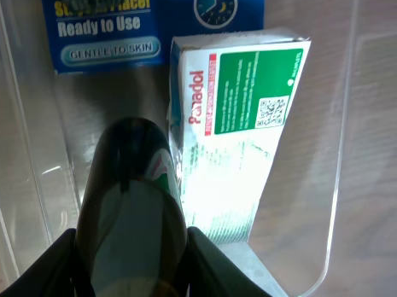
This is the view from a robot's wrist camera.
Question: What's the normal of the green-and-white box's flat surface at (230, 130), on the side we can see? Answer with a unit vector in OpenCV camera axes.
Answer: x=0.31, y=0.54, z=-0.78

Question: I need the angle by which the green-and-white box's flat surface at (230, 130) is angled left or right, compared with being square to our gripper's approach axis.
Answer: right by 6 degrees

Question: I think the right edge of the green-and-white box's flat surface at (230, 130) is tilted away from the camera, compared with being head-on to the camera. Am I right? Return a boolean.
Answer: true

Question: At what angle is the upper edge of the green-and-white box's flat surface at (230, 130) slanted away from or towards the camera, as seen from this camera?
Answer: towards the camera by 32 degrees

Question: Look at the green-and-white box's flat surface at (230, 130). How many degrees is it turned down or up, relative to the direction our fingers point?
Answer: down by 6 degrees

